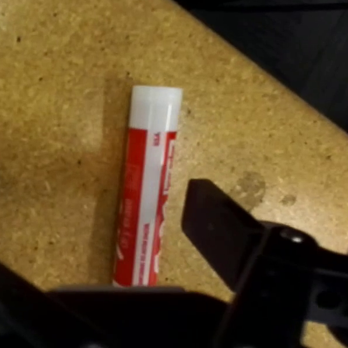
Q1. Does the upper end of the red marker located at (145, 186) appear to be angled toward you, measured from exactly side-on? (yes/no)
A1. Yes

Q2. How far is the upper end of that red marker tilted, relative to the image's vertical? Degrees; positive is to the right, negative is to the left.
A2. 7

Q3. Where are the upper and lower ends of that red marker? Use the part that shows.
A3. (158, 86) and (131, 288)

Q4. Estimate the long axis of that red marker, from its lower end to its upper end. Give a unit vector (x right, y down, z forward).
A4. (0.14, -0.97, -0.19)

